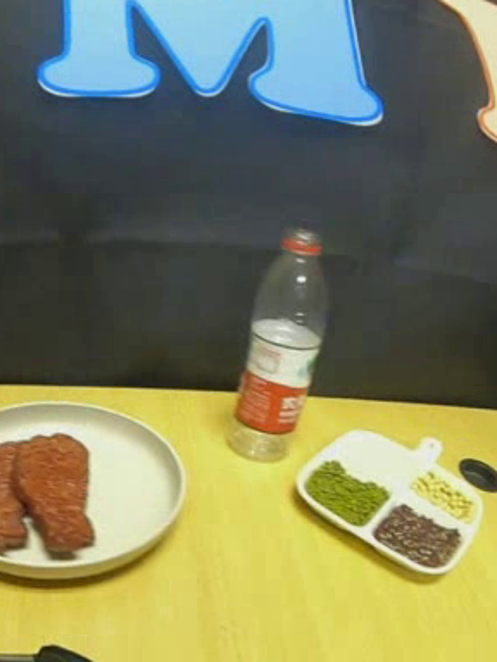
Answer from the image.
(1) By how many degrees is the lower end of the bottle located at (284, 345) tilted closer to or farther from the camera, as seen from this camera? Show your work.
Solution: Ends: lower (256, 460); upper (303, 229)
Axis, upper to lower (right, down, forward): [-0.18, 0.97, 0.17]
Result: 11 degrees farther from the camera
